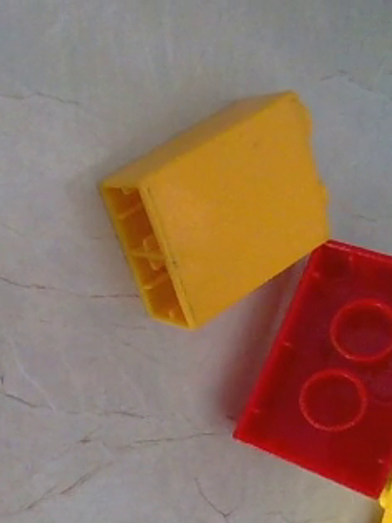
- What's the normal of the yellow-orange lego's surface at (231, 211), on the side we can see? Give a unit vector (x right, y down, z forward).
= x=0.60, y=0.09, z=-0.79
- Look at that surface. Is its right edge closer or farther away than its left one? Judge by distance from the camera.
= Farther away.
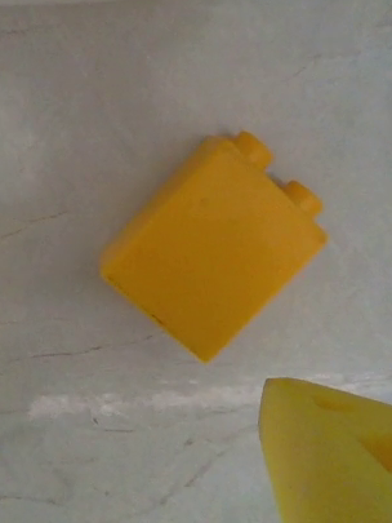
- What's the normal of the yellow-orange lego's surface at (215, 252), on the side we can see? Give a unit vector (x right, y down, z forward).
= x=0.18, y=0.27, z=-0.95
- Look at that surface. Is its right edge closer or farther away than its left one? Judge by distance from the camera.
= Farther away.
